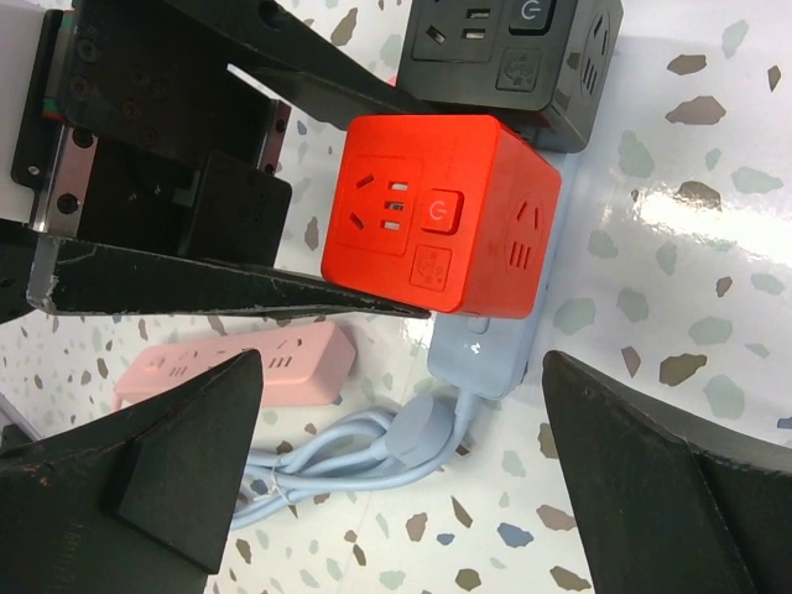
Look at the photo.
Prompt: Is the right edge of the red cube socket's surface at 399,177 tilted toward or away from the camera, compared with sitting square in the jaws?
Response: toward the camera

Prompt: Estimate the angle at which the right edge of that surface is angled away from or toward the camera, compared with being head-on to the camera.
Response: toward the camera by 36°

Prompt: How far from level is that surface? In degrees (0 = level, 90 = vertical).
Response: 8°

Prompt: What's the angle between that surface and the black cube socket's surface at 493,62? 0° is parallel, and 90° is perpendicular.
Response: 7°

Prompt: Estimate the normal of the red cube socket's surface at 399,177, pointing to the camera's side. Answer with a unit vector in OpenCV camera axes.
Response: [-0.58, -0.06, -0.81]

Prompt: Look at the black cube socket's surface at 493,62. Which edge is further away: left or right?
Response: the left edge

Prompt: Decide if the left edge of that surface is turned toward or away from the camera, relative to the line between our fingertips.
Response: away from the camera

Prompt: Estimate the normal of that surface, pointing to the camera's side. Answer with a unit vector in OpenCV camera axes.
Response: [-0.53, 0.05, -0.84]

